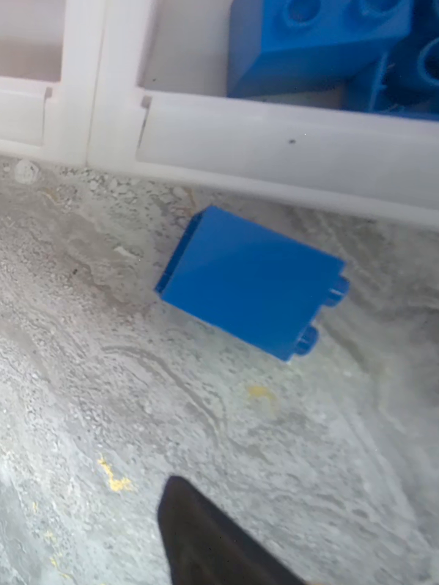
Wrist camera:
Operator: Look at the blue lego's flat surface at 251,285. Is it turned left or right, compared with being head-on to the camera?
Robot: Right
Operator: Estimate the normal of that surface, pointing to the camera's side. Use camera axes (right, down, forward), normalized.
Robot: (0.19, 0.07, -0.98)
